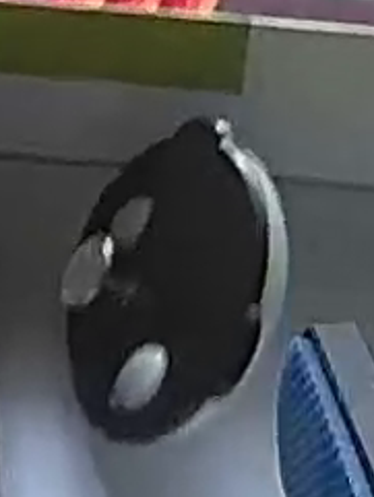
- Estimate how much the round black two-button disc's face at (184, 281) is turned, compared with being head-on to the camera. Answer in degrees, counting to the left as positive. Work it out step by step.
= Normal (right, down, forward): x=-0.71, y=-0.35, z=-0.62
Result: 49
